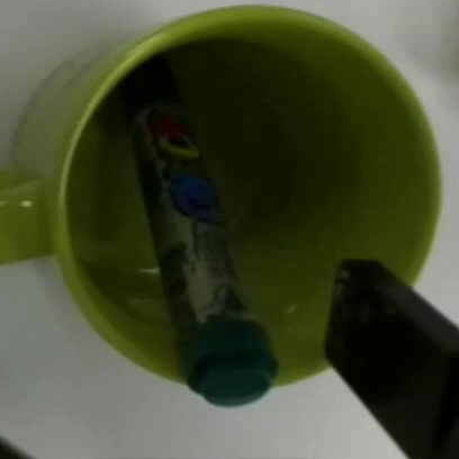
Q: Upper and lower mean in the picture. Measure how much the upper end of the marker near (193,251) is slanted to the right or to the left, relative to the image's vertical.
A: 16° left
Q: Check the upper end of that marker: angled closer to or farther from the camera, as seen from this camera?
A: farther
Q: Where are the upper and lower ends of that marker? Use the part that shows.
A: (151,103) and (237,406)
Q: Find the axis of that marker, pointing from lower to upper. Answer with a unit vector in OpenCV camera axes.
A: [-0.23, -0.75, 0.62]
